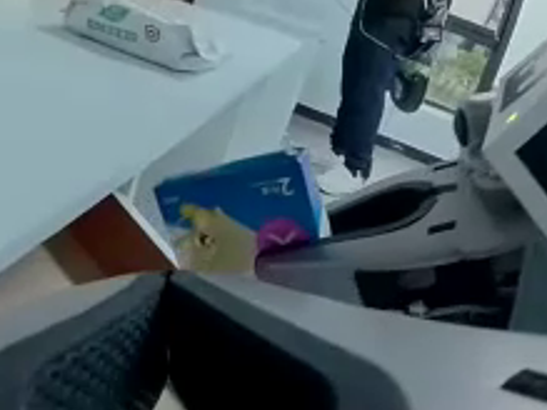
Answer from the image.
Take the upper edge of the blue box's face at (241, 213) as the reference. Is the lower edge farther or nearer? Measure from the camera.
Farther
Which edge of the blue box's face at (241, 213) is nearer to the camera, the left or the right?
Right
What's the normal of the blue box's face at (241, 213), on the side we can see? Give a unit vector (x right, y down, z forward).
[-0.25, 0.37, -0.89]
